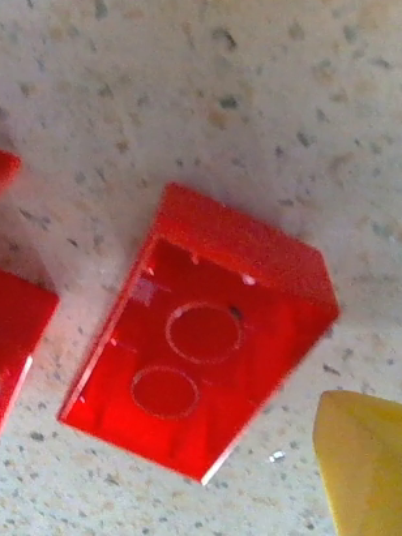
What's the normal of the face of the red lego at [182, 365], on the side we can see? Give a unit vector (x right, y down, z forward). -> x=-0.05, y=0.42, z=-0.90
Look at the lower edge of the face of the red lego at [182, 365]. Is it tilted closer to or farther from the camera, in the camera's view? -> Farther.
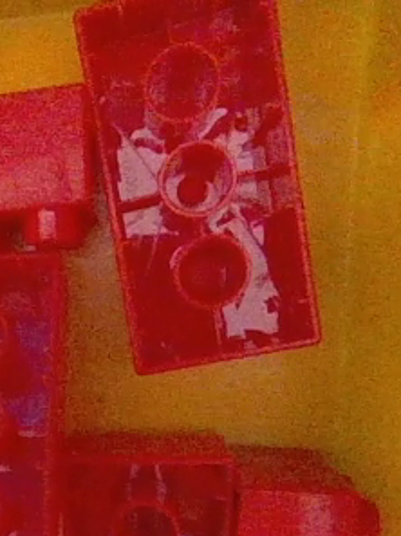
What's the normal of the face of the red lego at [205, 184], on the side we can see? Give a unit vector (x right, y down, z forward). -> x=0.08, y=-0.03, z=-1.00
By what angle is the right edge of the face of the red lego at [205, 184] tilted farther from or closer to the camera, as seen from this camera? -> Farther by 5 degrees.
